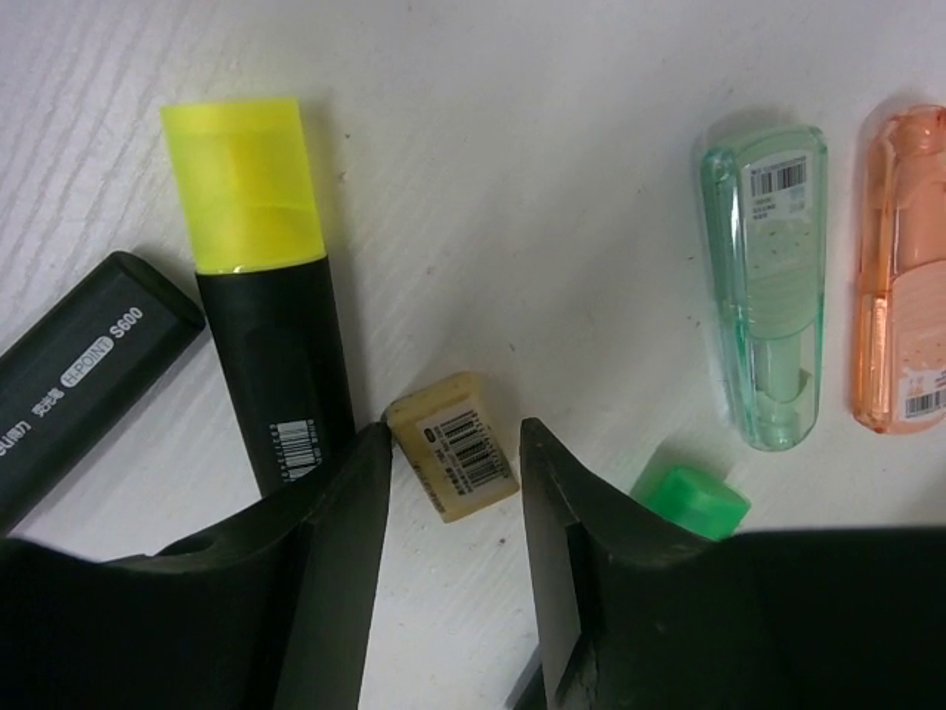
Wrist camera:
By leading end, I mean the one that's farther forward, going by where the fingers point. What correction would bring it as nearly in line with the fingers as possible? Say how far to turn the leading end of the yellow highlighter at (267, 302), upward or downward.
turn it down by 62°

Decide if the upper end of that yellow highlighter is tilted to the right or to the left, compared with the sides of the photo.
left

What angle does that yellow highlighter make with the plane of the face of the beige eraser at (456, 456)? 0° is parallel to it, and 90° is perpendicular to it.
1°

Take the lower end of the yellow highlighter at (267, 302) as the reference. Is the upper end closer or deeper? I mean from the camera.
closer

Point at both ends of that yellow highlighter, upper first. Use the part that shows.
(225, 101) and (306, 485)

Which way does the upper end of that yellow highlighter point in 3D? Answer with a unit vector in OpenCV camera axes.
(-0.08, -0.93, -0.36)

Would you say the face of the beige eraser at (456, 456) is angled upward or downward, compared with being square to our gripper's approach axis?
up

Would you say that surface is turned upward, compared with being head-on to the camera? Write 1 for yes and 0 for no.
0

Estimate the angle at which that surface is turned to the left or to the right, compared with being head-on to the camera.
right by 7°

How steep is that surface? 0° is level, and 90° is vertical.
1°

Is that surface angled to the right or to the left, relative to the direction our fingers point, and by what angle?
right by 10°

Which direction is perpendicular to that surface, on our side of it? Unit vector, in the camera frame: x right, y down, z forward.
(0.14, 0.34, -0.93)

